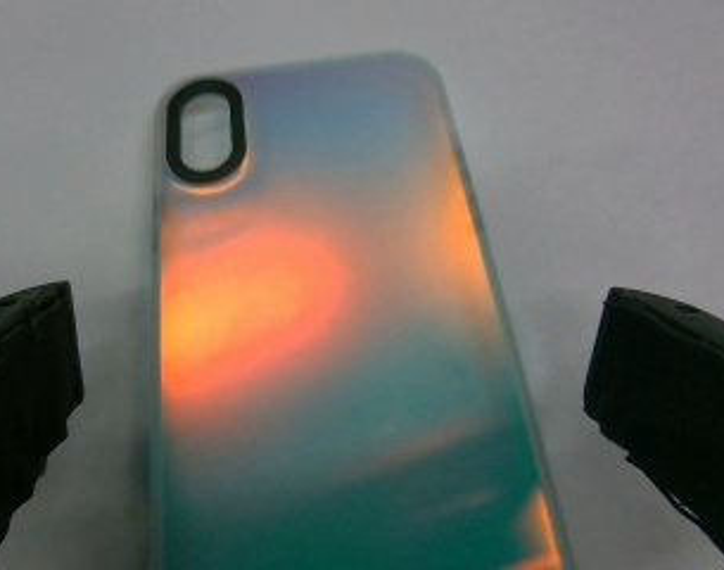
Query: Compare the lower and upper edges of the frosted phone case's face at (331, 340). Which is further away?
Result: the upper edge
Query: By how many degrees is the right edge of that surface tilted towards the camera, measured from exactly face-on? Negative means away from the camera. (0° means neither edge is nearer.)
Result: -2
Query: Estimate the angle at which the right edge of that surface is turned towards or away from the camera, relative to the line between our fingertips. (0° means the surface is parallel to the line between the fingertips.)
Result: towards the camera by 3°
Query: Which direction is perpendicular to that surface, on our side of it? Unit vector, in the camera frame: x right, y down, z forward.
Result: [0.08, -0.36, -0.93]
